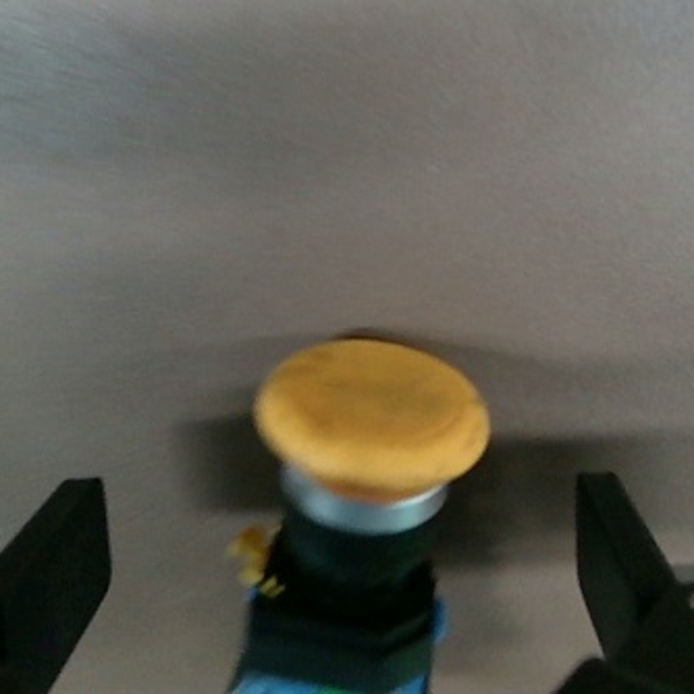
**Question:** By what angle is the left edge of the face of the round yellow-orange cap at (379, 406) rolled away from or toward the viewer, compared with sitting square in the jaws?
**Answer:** toward the viewer by 8 deg

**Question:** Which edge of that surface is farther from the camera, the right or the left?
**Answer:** the right edge

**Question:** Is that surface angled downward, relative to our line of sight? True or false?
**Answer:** false

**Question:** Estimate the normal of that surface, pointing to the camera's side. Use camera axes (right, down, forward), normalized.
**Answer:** [0.10, -0.80, -0.59]

